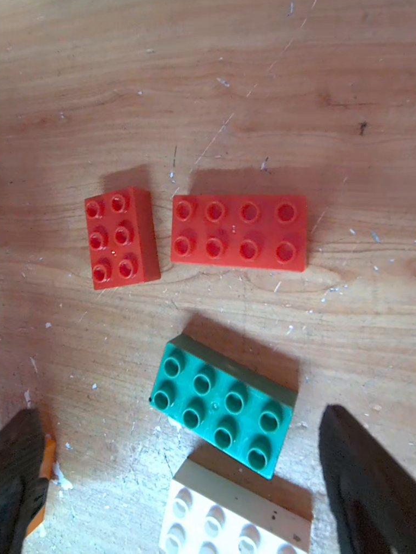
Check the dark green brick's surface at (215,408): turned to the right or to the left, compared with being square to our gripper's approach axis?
To the left
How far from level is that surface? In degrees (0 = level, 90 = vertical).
2°
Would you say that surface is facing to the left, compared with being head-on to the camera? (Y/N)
Y
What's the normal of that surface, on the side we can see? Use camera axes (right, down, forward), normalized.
[-0.33, 0.03, -0.94]
